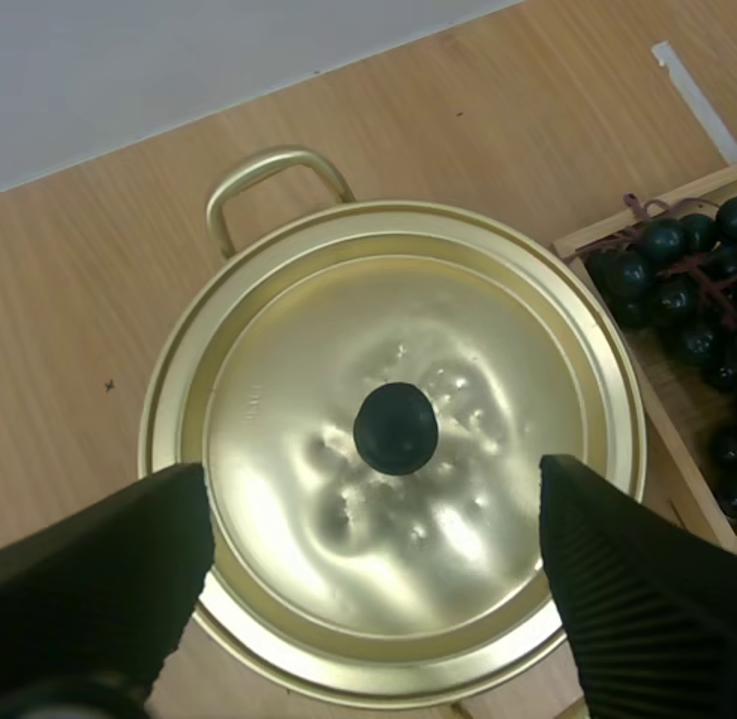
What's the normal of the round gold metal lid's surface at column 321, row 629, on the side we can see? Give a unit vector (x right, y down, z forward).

x=-0.07, y=-0.24, z=-0.97

